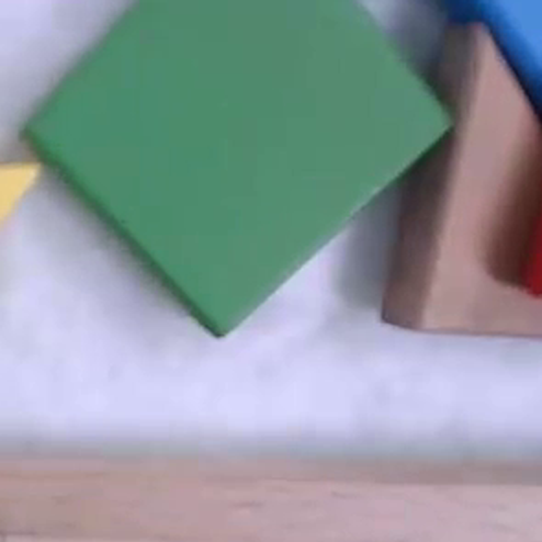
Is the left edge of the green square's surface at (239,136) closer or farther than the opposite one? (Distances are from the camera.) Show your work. Normal (right, down, forward): (0.31, 0.12, -0.94)
Result: Closer
